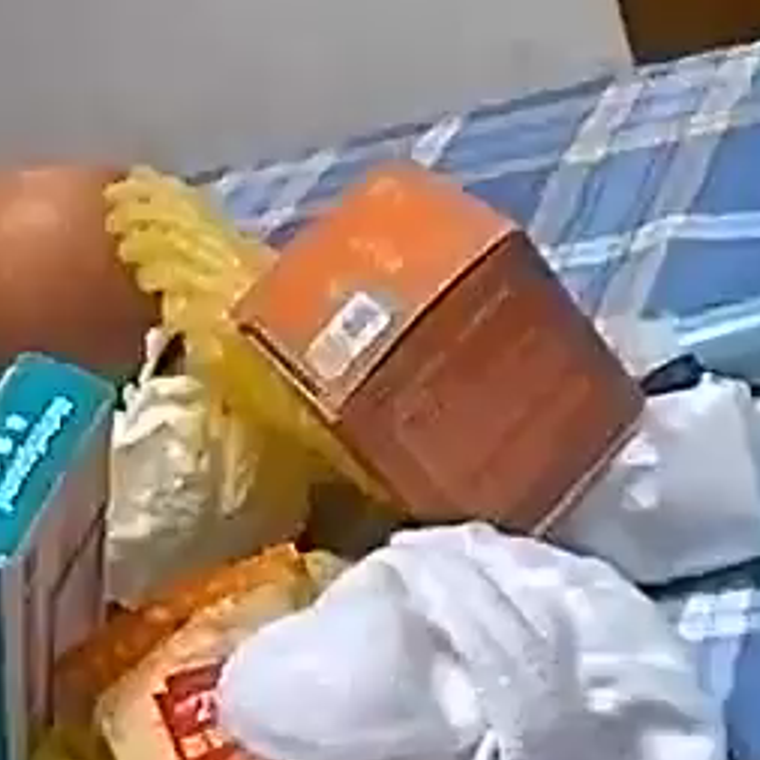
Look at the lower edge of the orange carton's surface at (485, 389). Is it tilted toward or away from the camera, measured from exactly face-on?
away
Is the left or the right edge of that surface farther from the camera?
right
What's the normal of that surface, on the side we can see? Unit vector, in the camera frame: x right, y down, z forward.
(0.40, 0.35, -0.85)
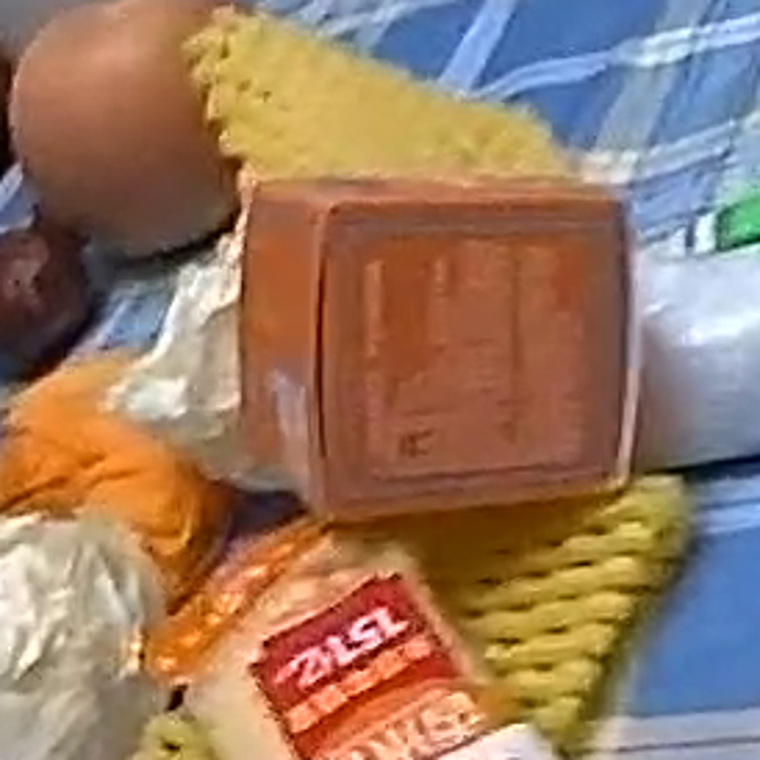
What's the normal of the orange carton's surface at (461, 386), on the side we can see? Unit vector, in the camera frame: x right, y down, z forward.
(0.27, 0.18, -0.94)
